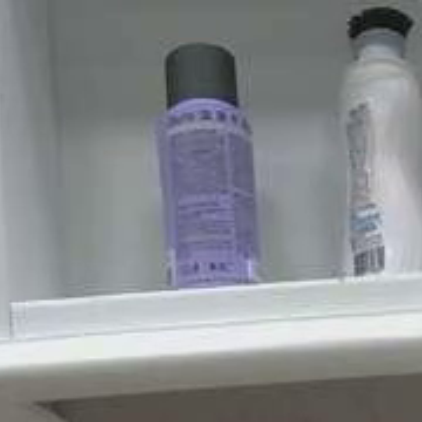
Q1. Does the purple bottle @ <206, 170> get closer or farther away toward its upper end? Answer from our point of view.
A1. farther away

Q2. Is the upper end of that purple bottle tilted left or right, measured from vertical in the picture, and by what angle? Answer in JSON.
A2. {"direction": "left", "degrees": 4}

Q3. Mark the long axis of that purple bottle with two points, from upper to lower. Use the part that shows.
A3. <196, 43> and <214, 286>

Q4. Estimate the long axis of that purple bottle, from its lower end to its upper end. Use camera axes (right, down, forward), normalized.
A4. [-0.05, -0.91, 0.42]

